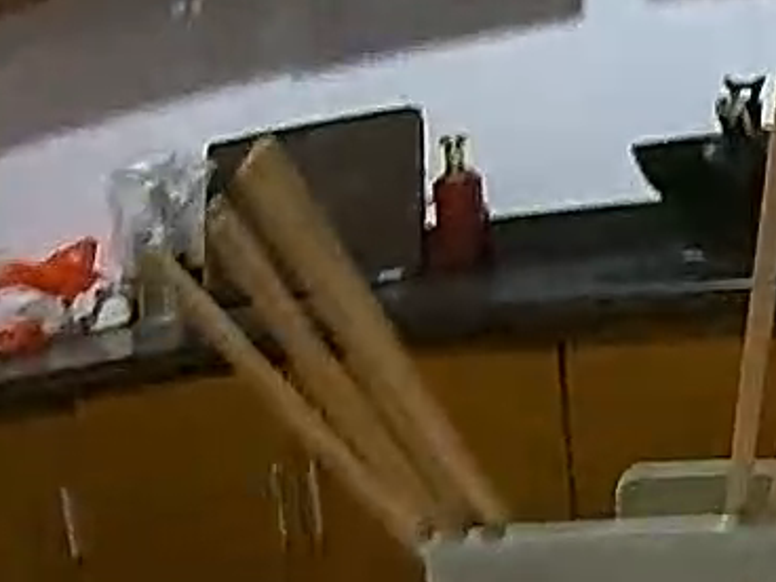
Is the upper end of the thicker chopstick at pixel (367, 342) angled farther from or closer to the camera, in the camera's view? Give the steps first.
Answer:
Ends: upper (241, 155); lower (499, 528)
Axis, lower to upper (right, down, forward): [-0.55, -0.80, -0.26]
Result: Closer.
